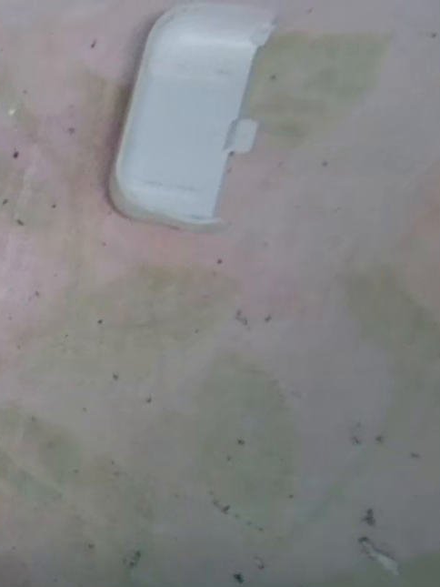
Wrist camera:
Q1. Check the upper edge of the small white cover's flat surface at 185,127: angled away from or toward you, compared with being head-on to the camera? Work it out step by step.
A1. Normal (right, down, forward): (0.46, -0.38, -0.81)
Result: away

